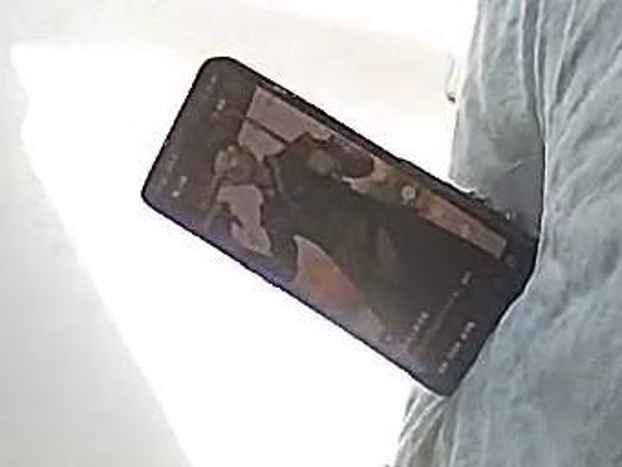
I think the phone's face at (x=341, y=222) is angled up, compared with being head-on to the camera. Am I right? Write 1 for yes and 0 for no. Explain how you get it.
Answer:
Normal (right, down, forward): x=-0.42, y=0.20, z=-0.89
Result: 0
